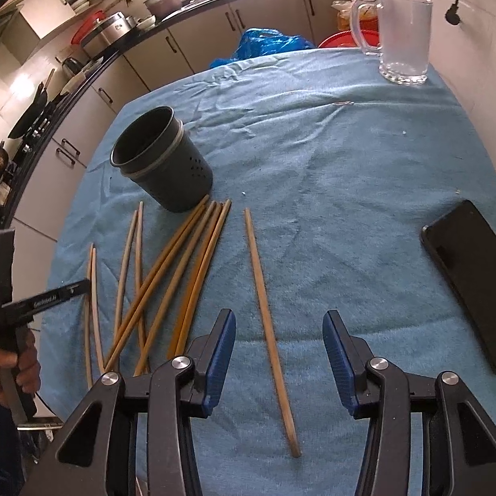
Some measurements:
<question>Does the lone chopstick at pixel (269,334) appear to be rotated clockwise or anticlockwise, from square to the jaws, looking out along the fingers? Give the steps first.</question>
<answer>Ends: upper (246,208); lower (296,457)
Axis, lower to upper (right, down, forward): (-0.15, -0.89, 0.44)
Fingers: (0.12, -0.24, 0.96)
Result: anticlockwise</answer>
